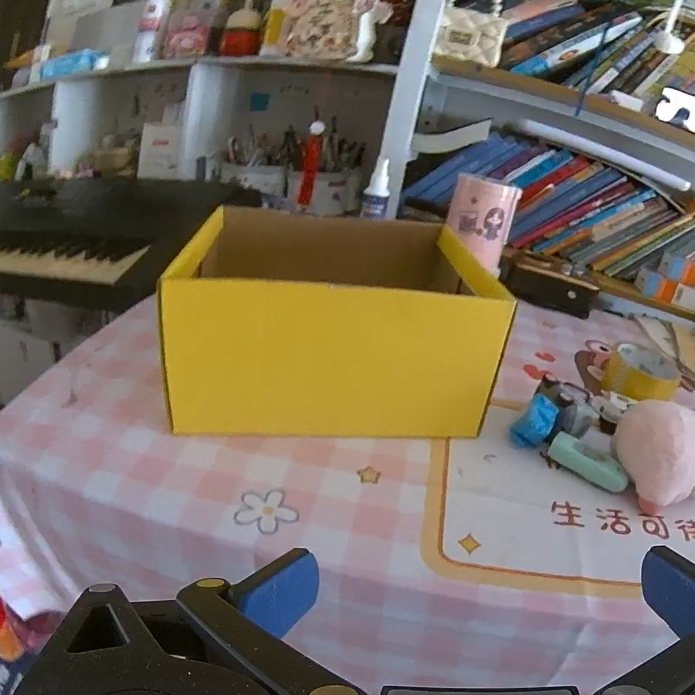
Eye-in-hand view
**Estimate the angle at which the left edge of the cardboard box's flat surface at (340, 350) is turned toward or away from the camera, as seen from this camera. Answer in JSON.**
{"direction": "toward", "degrees": 5}

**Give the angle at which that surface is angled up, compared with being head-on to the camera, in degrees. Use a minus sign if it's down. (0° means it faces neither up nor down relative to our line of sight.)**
-29

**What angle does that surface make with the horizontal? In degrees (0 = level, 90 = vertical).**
90°.

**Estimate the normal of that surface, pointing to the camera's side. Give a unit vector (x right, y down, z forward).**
[0.08, 0.47, -0.88]

